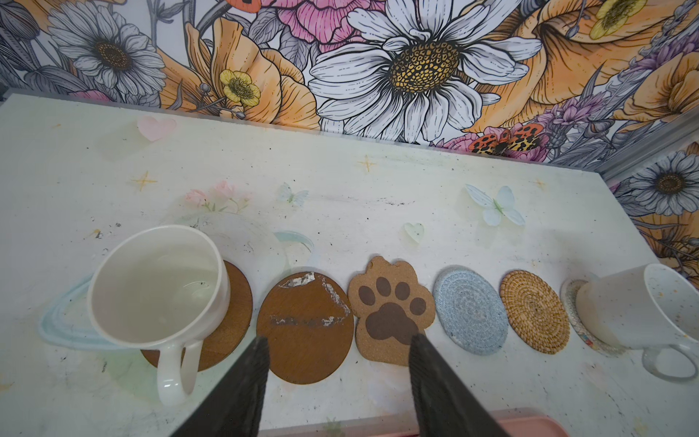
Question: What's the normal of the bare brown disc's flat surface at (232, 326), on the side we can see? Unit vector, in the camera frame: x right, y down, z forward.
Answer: x=0.24, y=-0.51, z=-0.83

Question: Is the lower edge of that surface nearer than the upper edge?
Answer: yes

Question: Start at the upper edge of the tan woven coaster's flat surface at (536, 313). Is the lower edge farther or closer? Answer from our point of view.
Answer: closer

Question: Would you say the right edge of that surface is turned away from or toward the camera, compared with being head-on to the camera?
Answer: away

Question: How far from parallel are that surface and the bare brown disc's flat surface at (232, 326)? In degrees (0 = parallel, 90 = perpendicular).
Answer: 1°

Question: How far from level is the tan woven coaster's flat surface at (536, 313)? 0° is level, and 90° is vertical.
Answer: 1°

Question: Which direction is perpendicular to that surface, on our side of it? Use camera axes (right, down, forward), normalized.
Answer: x=0.25, y=-0.49, z=-0.83

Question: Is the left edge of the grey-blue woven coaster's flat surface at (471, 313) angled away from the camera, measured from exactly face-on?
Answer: no

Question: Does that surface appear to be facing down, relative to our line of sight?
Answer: no

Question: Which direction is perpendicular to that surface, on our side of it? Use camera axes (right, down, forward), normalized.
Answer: x=0.24, y=-0.49, z=-0.84

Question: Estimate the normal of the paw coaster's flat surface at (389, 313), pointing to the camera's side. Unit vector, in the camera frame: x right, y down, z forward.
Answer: x=0.24, y=-0.48, z=-0.84

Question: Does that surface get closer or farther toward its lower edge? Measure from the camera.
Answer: closer

